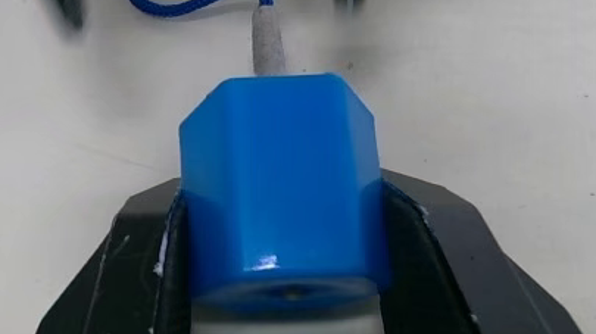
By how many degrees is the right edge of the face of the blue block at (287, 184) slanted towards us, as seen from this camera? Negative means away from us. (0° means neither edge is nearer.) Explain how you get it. Normal (right, down, forward): [0.14, -0.32, -0.94]
Result: -7
